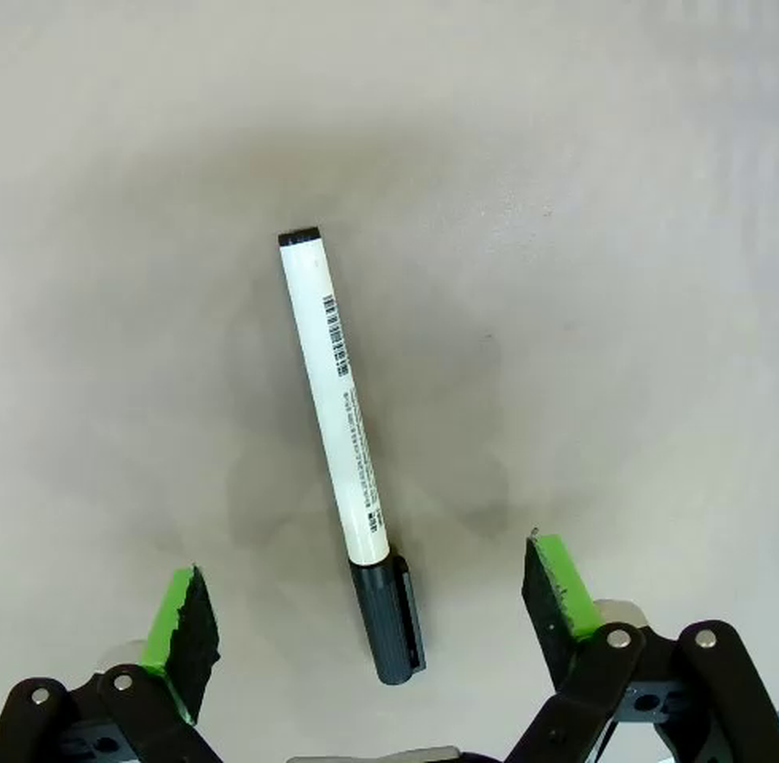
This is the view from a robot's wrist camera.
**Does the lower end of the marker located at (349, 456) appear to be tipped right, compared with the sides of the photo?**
yes

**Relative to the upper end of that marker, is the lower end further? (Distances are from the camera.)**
yes

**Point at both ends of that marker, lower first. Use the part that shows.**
(404, 682) and (293, 231)

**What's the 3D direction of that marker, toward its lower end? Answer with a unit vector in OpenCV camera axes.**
x=0.20, y=0.94, z=0.29

